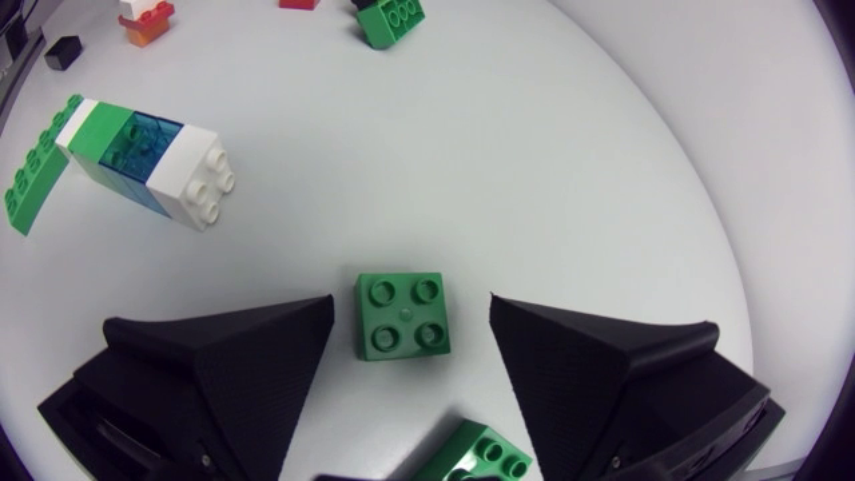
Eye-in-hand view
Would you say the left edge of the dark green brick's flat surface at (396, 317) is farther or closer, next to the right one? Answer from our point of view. Closer
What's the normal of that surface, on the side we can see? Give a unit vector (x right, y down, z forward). [0.28, -0.37, -0.89]
